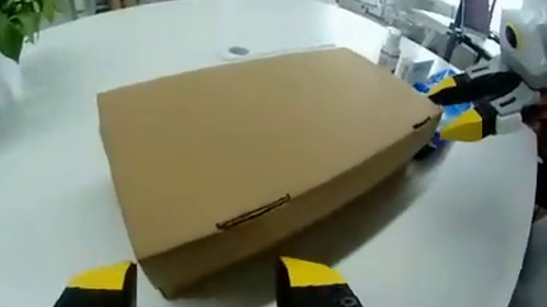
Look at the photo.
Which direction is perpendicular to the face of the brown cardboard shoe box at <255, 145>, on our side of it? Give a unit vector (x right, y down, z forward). (0.18, -0.70, -0.69)
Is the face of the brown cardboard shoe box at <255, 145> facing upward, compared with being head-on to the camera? Yes
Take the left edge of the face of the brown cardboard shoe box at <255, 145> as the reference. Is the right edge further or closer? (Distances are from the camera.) Further
